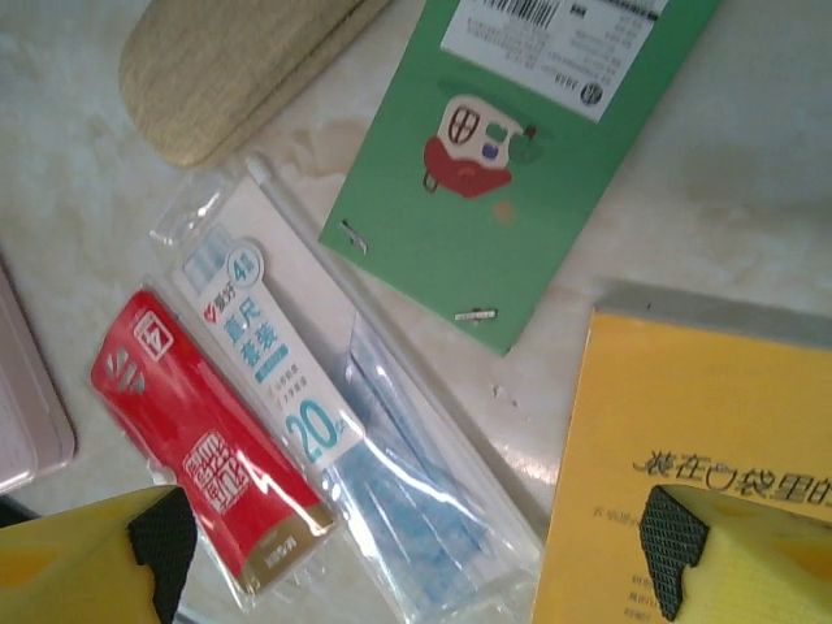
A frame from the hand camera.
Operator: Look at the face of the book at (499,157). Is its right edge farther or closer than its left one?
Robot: Closer
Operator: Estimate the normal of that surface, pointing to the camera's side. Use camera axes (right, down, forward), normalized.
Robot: x=-0.36, y=0.12, z=-0.93
